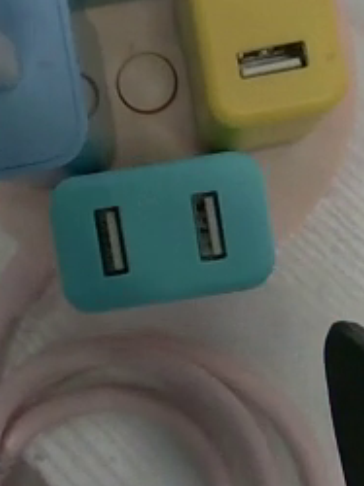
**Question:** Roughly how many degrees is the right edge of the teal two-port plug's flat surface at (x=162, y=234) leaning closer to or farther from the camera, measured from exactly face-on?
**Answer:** closer by 3 degrees

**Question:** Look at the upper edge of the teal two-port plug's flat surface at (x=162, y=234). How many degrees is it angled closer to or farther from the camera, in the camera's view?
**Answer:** closer by 3 degrees

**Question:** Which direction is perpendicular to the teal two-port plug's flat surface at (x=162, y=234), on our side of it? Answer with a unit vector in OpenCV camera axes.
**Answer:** x=-0.02, y=0.06, z=-1.00

